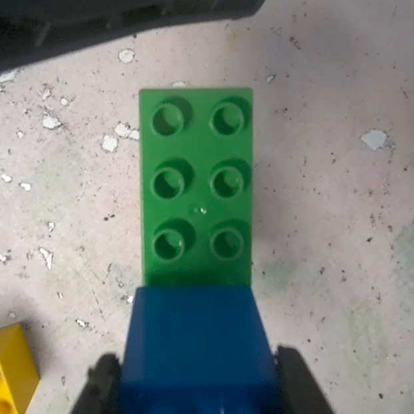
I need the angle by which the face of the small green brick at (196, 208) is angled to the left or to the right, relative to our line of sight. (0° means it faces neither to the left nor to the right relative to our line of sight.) right by 6 degrees
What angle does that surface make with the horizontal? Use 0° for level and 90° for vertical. 5 degrees
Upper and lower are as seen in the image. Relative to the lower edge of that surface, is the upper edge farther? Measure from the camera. no
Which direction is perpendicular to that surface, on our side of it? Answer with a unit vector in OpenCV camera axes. [0.12, 0.20, -0.97]
